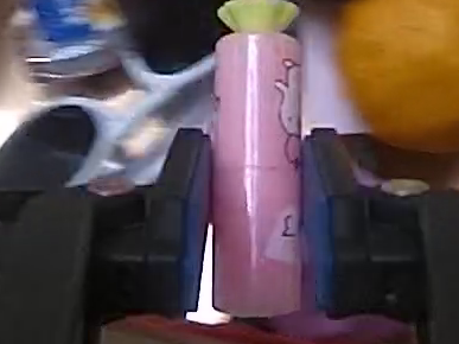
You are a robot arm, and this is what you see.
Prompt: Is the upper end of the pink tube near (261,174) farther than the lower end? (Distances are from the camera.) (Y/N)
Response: Y

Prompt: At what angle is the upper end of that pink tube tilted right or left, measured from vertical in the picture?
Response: 0 deg.

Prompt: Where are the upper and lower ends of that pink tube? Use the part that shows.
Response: (260,32) and (261,316)

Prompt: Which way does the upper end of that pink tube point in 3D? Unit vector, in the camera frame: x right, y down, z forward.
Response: x=0.01, y=-0.96, z=0.29

